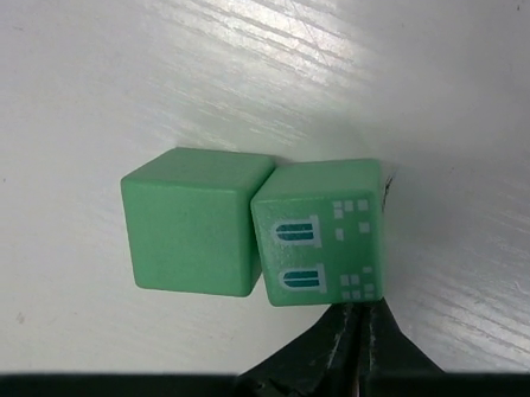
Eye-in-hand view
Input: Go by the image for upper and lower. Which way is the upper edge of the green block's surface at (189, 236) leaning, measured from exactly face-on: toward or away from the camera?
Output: Toward
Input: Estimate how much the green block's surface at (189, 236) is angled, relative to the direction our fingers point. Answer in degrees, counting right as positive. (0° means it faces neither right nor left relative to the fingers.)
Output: 0
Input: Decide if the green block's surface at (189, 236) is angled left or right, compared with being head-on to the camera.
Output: Left
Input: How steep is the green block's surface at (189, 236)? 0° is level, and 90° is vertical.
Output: 2 degrees
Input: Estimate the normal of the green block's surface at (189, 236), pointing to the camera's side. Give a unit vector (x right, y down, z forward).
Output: (-0.24, 0.28, -0.93)
